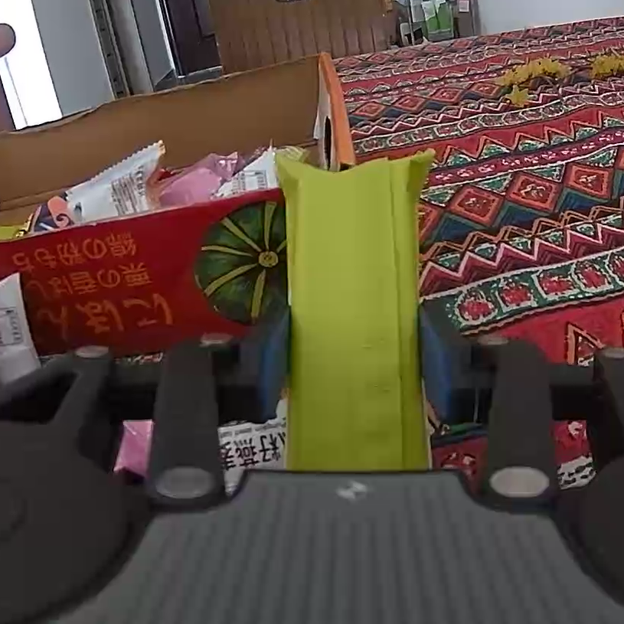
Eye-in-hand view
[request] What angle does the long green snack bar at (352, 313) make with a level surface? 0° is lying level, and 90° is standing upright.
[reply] 29°
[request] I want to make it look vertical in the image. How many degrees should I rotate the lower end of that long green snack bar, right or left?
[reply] turn it left by 2°
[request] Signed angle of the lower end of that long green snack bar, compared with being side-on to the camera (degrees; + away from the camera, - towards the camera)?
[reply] -26
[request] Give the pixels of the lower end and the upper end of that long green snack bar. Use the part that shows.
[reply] (356, 471) and (347, 153)
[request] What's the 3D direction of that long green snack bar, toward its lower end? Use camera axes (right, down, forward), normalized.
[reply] x=-0.01, y=0.91, z=-0.40
